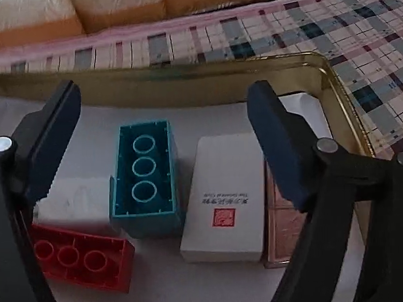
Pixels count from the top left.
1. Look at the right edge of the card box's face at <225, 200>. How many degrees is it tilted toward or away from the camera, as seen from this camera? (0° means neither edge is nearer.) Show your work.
Normal (right, down, forward): x=-0.12, y=-0.54, z=-0.83
Result: 3° toward the camera.
